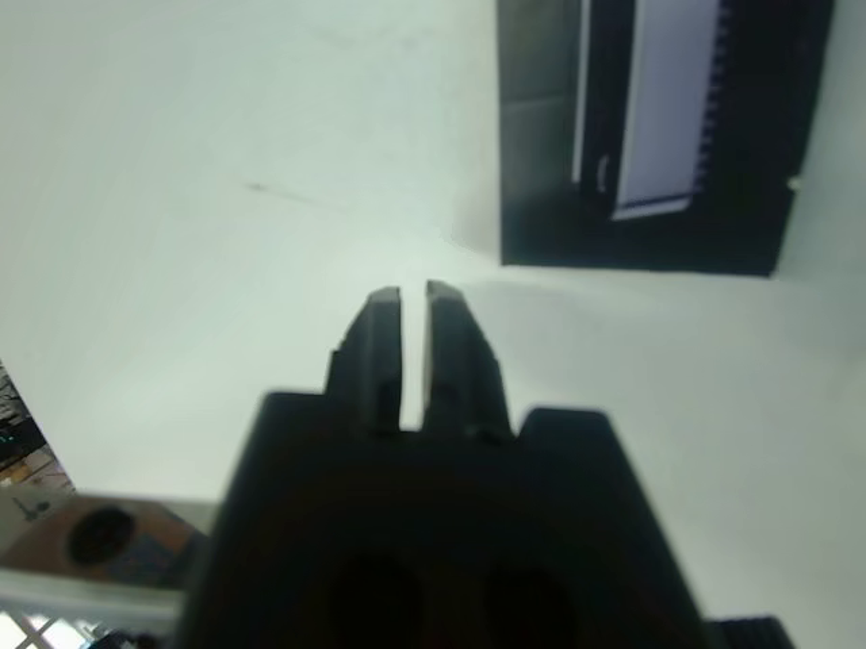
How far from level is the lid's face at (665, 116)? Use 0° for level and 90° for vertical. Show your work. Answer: Normal (right, down, forward): (-0.41, 0.45, -0.79)
Up: (-0.41, 0.44, -0.80)
Result: 1 deg
